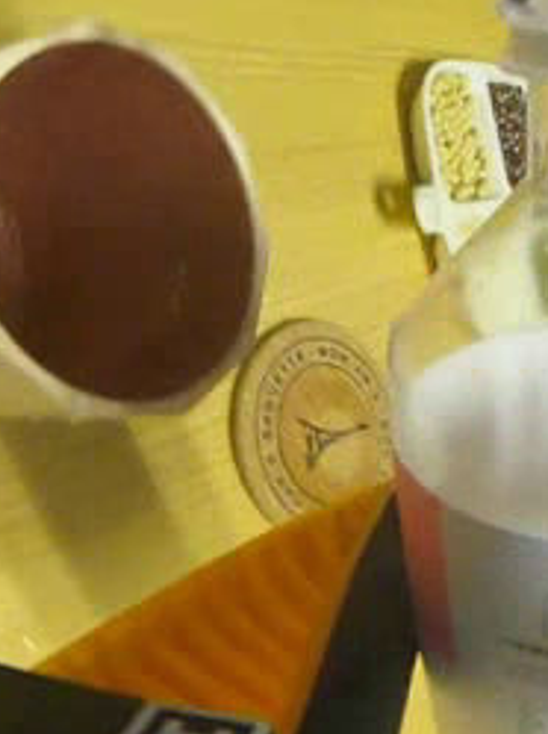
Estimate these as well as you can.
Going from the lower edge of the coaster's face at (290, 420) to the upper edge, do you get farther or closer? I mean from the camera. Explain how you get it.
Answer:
Normal (right, down, forward): (0.66, -0.24, -0.71)
Result: farther
